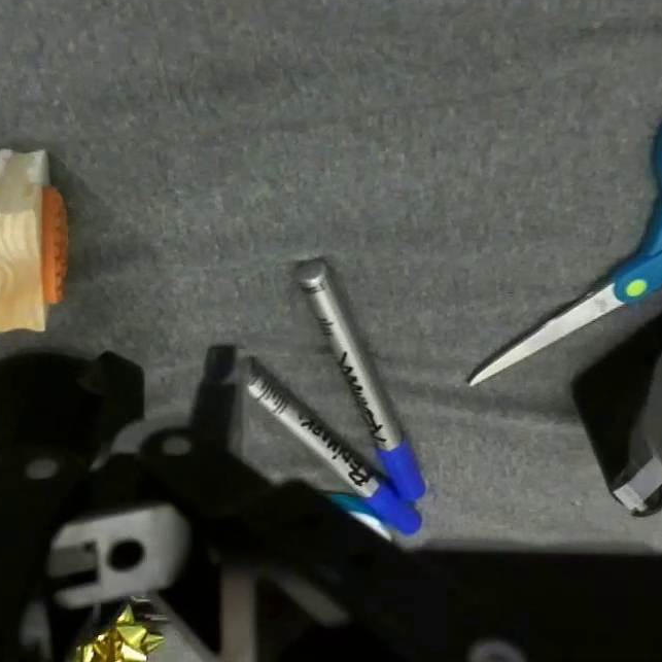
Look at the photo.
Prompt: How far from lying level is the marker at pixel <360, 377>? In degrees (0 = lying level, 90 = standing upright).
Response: 2 deg.

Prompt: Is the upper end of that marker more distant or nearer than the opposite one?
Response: Nearer.

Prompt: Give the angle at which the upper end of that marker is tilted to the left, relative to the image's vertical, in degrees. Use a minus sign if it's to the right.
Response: 25

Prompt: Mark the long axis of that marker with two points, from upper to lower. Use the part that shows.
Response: <306, 260> and <417, 500>

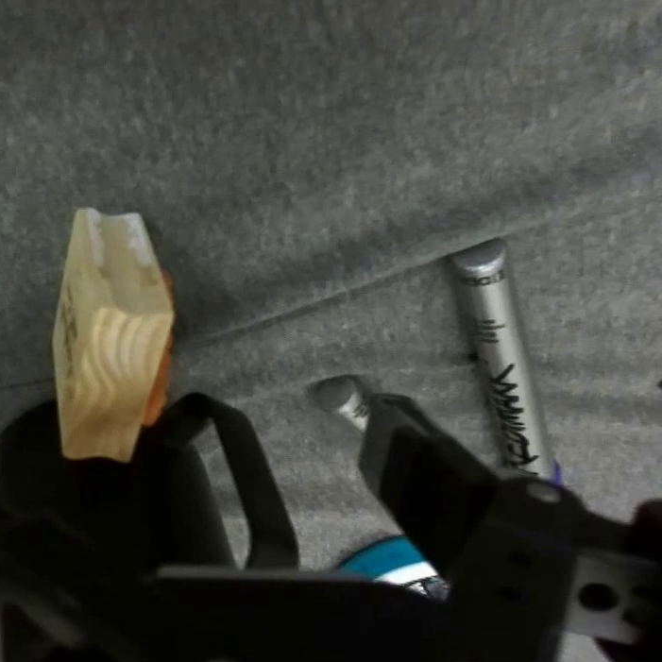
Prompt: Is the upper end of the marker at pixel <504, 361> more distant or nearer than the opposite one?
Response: Nearer.

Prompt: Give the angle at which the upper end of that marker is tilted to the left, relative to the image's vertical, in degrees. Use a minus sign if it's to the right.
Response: 15

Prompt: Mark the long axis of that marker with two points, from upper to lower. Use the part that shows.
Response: <473, 244> and <535, 483>

